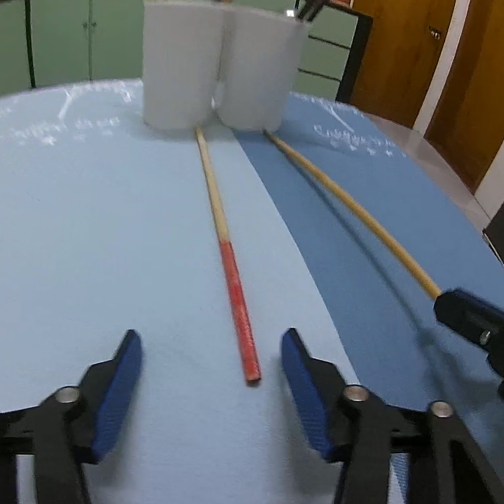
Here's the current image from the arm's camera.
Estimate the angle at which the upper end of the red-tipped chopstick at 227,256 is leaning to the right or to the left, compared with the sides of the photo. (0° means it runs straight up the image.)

left by 12 deg

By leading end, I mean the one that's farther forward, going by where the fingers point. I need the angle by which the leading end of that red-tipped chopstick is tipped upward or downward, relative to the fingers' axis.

up by 33 deg

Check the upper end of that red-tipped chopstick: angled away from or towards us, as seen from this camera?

away

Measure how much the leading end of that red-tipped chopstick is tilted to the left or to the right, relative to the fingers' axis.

left by 9 deg

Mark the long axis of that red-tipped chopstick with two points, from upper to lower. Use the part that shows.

198,128 and 255,386

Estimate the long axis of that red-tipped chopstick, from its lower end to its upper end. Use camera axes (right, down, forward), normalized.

(-0.21, -0.74, 0.64)

